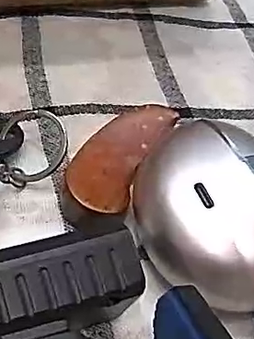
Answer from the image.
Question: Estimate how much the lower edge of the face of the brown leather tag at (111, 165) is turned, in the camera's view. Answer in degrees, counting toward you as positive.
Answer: 41

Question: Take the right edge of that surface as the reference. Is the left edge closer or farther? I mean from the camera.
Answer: closer

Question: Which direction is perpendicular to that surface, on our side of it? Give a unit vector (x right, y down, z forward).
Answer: x=0.22, y=-0.64, z=-0.74

